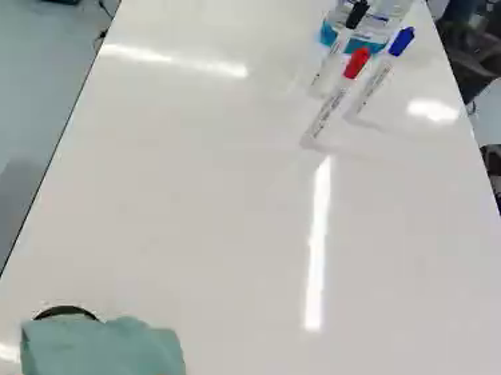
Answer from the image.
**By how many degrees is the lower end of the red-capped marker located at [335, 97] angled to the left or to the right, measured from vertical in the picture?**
left by 32 degrees

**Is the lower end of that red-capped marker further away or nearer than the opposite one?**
further away

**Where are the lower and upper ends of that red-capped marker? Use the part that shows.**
[307, 140] and [366, 48]

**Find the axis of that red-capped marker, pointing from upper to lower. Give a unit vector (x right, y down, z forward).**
(-0.36, 0.73, 0.58)

